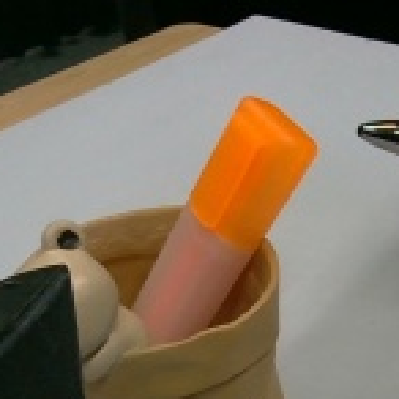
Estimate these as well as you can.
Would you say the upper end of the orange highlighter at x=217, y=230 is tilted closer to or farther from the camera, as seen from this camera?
closer to the camera
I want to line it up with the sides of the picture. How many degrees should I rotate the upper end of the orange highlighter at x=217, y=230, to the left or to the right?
turn it 30 degrees to the left
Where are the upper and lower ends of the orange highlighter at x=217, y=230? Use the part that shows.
x=286, y=113 and x=151, y=343
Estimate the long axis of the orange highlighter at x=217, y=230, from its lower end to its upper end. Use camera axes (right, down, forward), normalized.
(0.46, -0.81, -0.38)
